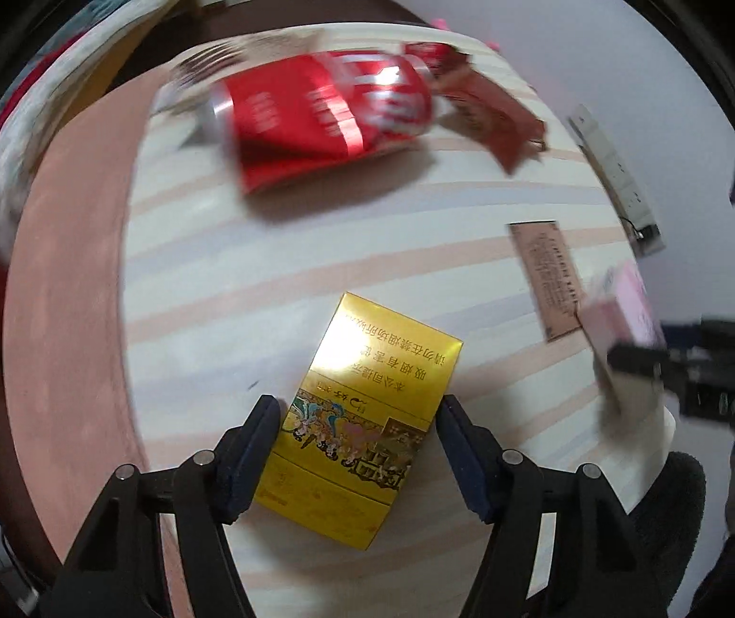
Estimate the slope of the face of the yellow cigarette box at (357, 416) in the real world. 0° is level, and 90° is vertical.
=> 9°.
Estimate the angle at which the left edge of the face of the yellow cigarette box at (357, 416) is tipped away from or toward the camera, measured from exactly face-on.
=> Away by 2°.
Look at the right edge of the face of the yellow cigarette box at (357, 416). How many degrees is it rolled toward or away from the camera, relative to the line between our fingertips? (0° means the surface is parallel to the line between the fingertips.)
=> Toward by 3°.
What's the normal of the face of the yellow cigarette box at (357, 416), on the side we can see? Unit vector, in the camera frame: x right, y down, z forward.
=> (0.00, -0.32, -0.95)
